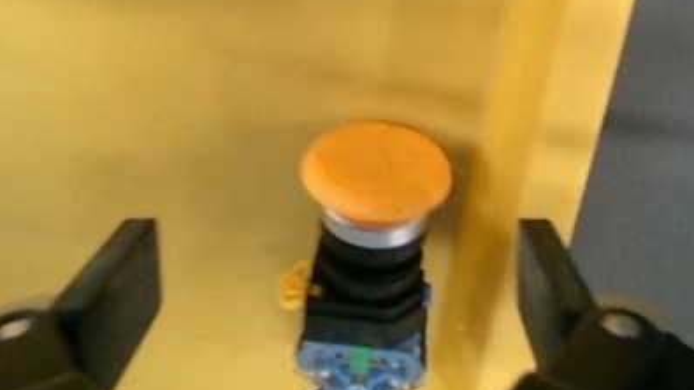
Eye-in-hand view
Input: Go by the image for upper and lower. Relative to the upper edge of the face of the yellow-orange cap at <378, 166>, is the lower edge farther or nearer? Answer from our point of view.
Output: nearer
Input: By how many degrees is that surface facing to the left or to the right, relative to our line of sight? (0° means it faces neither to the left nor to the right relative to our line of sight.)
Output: right by 6°
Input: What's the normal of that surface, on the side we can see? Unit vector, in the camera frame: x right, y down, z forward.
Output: [0.05, -0.65, -0.76]
